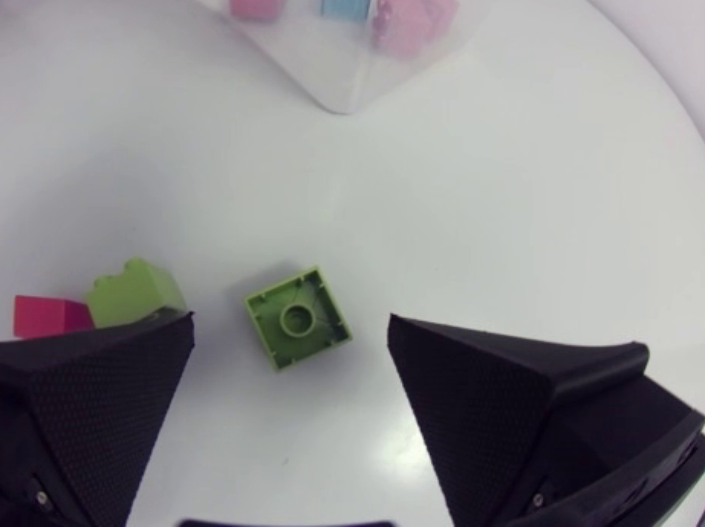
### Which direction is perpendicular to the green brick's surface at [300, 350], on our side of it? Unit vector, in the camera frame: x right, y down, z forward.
x=0.19, y=-0.34, z=-0.92

